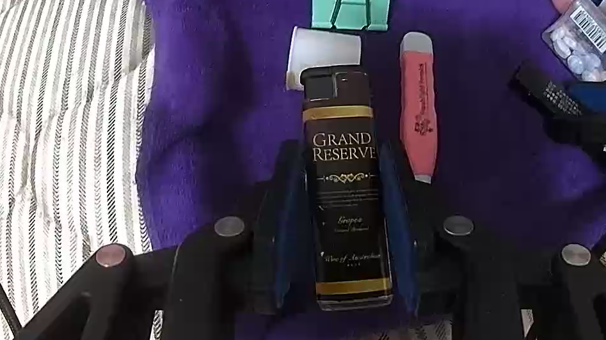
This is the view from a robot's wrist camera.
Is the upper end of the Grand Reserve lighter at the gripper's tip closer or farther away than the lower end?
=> farther away
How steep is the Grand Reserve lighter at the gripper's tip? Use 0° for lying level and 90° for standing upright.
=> 3 degrees
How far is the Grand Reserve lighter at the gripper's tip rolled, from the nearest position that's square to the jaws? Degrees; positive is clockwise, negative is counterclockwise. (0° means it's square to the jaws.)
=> -8
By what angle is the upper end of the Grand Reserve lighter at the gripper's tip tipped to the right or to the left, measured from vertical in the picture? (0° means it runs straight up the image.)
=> to the left by 6 degrees
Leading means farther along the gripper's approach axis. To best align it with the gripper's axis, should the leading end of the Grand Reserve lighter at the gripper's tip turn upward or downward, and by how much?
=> turn it downward by 45 degrees
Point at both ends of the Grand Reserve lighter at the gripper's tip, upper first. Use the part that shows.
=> 332,66 and 357,309
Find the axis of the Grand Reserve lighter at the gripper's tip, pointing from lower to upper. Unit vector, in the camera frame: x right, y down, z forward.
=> (-0.06, -0.98, 0.21)
